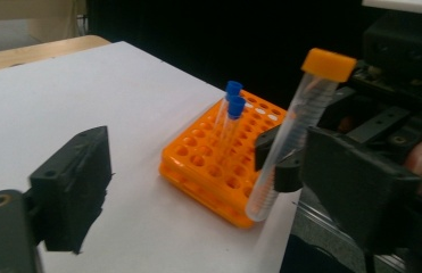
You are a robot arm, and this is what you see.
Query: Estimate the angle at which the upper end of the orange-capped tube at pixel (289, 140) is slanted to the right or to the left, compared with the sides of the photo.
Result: Right by 29 deg
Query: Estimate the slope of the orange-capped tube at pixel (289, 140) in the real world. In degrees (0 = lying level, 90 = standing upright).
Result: 78 deg
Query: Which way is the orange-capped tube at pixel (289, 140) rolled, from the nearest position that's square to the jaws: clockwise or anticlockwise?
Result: Clockwise
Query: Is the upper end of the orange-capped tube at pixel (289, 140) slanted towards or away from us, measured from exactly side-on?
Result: Towards
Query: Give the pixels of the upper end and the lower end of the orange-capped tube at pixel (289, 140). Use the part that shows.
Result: (336, 53) and (247, 216)
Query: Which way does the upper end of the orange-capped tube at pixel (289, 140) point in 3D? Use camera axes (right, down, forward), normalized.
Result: x=0.32, y=-0.85, z=-0.41
